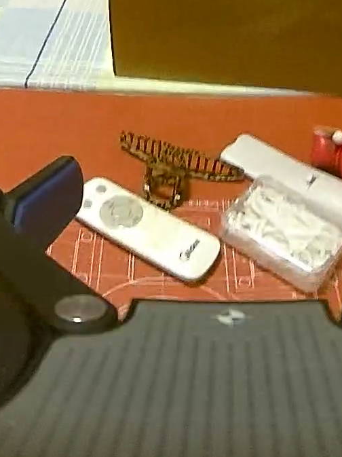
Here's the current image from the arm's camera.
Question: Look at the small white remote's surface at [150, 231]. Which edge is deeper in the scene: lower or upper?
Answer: The upper edge

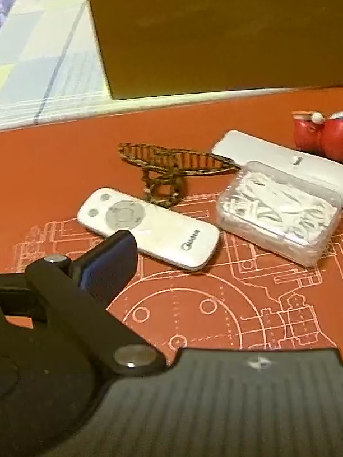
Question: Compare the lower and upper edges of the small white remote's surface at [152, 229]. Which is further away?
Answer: The upper edge

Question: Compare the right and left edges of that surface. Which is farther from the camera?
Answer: The left edge

